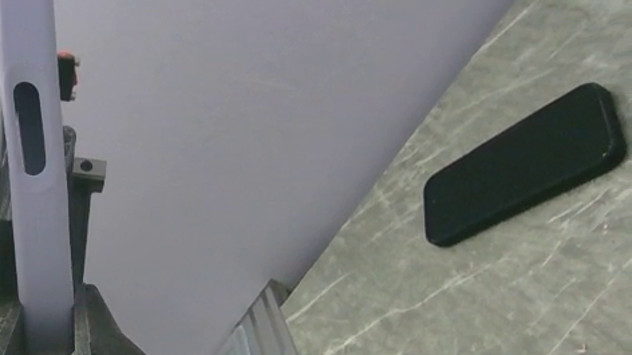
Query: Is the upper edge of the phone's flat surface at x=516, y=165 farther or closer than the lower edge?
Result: farther
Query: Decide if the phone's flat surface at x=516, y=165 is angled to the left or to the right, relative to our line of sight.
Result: left
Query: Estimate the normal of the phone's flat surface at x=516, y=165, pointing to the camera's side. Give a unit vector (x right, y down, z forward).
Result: x=-0.79, y=-0.42, z=-0.45
